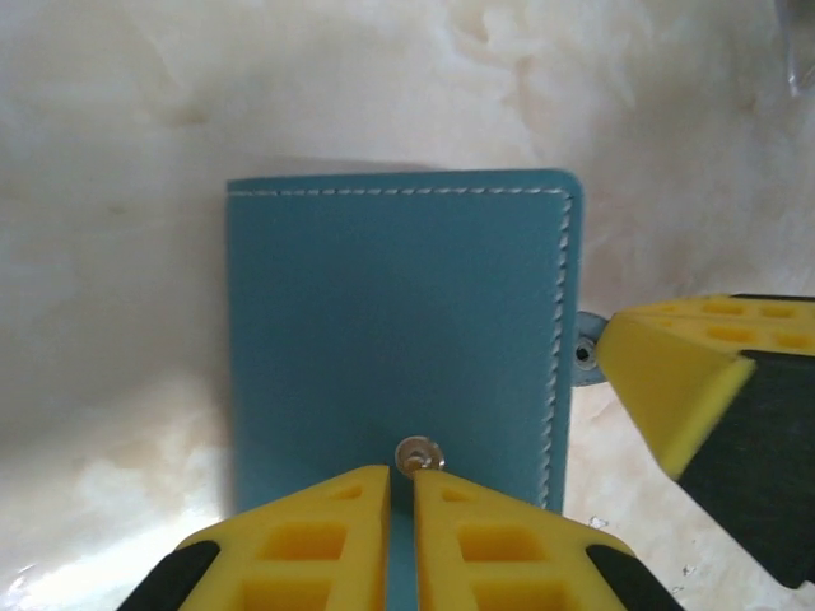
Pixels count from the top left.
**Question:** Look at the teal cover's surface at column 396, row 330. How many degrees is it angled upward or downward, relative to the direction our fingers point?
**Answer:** Up by 18°

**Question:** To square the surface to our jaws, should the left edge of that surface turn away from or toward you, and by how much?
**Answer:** Turn it toward me by 22°

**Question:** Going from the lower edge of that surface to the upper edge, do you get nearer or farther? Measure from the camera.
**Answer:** Nearer

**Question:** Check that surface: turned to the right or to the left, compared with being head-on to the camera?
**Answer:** Left

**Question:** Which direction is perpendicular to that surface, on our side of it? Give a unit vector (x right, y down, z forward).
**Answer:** x=-0.37, y=0.11, z=-0.92

